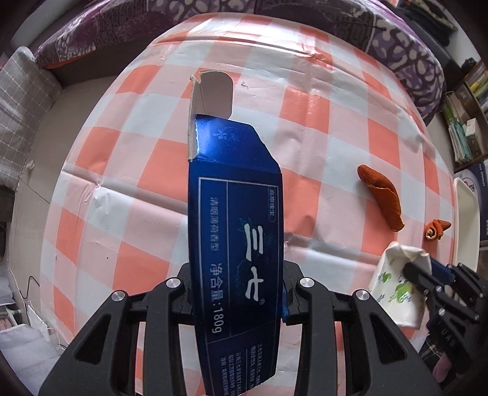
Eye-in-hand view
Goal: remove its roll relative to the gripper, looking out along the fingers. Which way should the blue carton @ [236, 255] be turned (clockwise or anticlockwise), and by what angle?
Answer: turn it 3° clockwise
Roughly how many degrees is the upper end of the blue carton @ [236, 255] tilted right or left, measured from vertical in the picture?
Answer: 2° left
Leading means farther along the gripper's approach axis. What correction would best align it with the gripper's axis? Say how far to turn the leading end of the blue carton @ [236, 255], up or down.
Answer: turn it 70° down
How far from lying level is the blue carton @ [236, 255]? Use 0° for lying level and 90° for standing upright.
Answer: 6°
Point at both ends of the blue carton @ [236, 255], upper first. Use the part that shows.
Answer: [232, 111] and [243, 395]
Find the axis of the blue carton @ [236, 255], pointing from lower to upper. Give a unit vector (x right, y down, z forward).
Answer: (-0.04, -0.99, 0.10)
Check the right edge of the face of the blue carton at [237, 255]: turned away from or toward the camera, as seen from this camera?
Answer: away
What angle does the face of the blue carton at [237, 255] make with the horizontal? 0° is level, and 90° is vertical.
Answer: 30°
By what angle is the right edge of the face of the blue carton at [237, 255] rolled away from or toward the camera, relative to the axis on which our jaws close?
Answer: 30° away
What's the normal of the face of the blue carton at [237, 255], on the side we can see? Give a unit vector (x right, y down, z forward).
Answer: (0.52, -0.09, -0.85)
